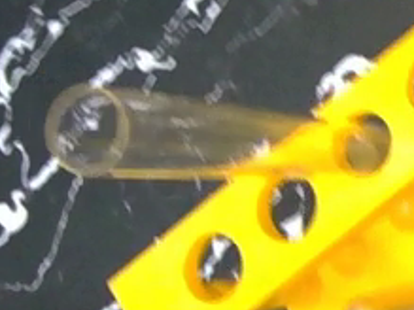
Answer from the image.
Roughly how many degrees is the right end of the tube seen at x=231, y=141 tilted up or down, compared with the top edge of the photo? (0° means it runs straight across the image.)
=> 4 degrees down.
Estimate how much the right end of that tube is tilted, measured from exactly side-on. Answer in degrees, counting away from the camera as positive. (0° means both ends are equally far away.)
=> 57
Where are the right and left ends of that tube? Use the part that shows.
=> x=388, y=151 and x=45, y=130
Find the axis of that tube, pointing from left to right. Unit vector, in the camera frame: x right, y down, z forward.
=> (0.59, 0.04, 0.81)
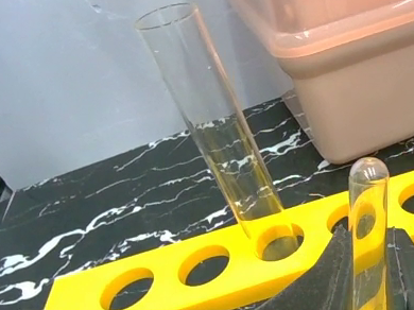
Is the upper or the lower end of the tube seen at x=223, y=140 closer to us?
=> Upper.
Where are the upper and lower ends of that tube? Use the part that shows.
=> x=162, y=7 and x=278, y=260
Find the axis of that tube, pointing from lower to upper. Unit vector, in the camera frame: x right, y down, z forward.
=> (-0.36, -0.76, -0.54)
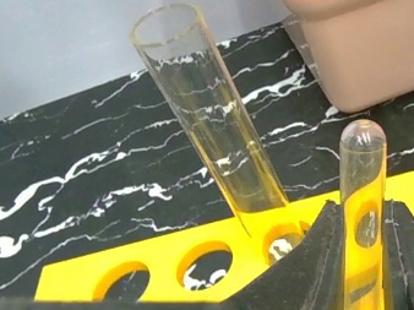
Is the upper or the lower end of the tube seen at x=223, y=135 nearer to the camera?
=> Upper.
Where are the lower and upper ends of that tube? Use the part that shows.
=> x=285, y=254 and x=157, y=8
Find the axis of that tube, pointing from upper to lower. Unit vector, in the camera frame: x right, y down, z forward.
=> (0.35, 0.63, 0.69)
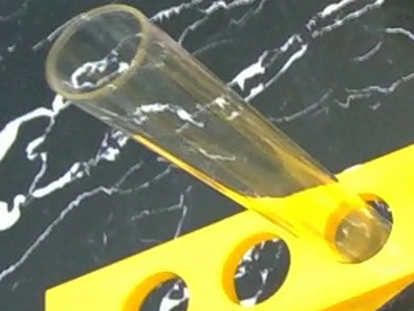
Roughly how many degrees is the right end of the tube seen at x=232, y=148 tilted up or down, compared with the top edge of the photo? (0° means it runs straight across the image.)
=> 36 degrees down.
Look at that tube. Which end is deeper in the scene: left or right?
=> Right.
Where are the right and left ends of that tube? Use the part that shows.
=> x=376, y=252 and x=64, y=26
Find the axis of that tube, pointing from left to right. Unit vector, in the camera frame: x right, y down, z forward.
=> (0.53, 0.39, 0.75)
